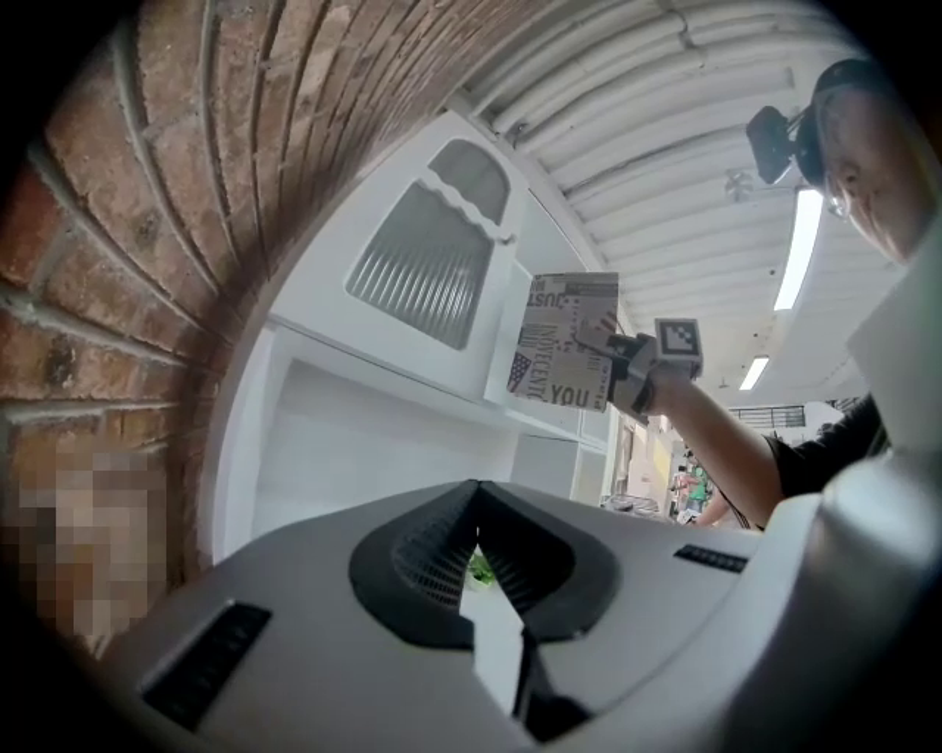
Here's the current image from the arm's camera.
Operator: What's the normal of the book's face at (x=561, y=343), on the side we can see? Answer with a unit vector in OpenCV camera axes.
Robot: (-0.51, -0.27, -0.82)
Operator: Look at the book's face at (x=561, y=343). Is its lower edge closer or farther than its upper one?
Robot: Closer
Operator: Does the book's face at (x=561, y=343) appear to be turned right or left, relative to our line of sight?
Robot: Left
